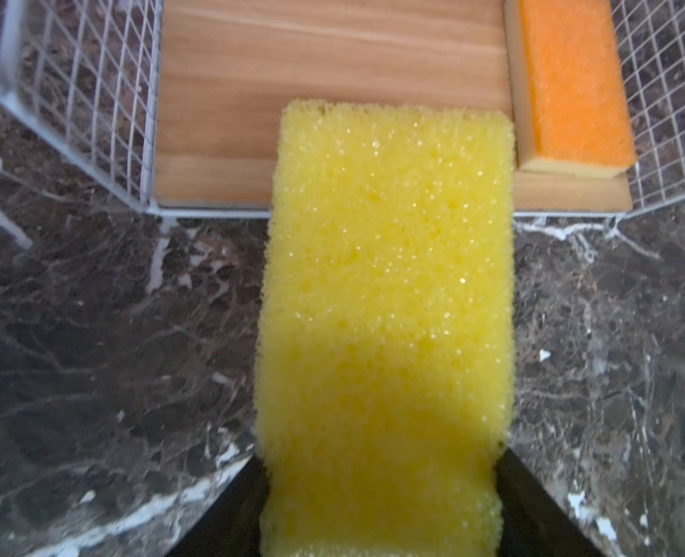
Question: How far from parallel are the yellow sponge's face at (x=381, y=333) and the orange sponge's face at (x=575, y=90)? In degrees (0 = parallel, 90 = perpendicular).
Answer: 11°

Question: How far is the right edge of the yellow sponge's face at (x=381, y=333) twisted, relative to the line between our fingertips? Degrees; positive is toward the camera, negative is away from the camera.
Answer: -2

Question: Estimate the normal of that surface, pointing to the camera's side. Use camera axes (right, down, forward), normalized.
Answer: (-0.07, -0.09, -0.99)

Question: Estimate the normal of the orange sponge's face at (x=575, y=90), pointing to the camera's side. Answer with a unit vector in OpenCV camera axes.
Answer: (0.11, -0.13, -0.99)

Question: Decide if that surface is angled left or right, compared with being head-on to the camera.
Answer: right

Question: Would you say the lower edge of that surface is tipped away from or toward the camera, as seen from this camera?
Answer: toward

